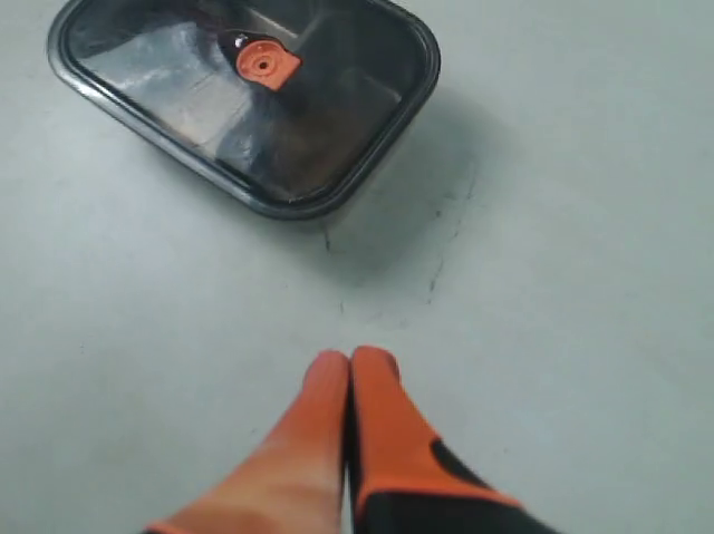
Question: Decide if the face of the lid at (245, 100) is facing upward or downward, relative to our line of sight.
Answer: Upward.

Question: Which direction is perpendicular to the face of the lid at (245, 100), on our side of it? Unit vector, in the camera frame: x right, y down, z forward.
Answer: (-0.03, -0.26, -0.97)

